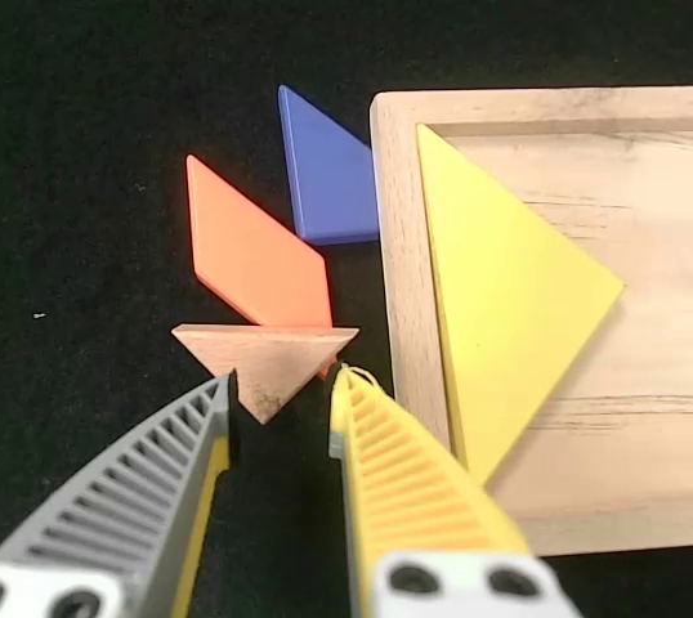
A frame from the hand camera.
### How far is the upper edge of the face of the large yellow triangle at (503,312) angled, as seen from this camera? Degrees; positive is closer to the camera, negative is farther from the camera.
-13

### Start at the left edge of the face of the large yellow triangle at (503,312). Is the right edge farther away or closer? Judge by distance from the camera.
Farther away

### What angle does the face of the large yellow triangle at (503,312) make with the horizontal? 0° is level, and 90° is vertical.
2°

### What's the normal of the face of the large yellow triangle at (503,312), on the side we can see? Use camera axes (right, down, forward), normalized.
(0.09, -0.22, -0.97)

